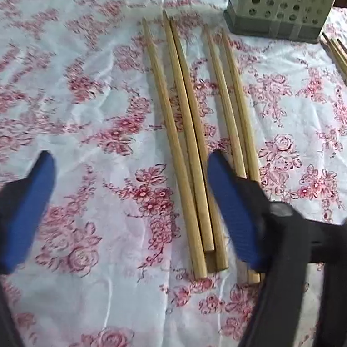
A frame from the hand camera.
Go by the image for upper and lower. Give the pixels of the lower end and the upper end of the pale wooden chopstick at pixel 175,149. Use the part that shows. 202,278 and 144,19
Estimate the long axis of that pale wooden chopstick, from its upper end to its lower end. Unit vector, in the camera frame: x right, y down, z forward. (0.18, 0.88, -0.45)
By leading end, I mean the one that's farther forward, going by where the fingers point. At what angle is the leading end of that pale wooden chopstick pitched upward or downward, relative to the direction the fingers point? 29° upward
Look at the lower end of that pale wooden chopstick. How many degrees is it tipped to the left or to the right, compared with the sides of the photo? 13° to the right
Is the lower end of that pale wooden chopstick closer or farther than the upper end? closer
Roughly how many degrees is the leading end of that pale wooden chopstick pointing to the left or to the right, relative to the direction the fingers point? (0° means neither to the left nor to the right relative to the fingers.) 6° to the left
